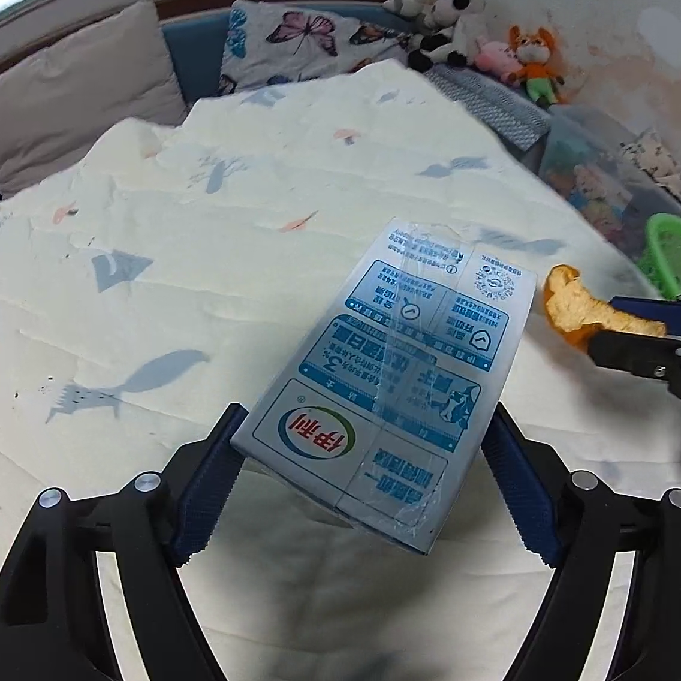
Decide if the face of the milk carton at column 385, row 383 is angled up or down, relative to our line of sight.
up

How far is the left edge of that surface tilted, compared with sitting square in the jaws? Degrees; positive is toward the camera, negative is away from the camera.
0

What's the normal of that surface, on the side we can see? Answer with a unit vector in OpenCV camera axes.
(-0.04, -0.47, -0.88)

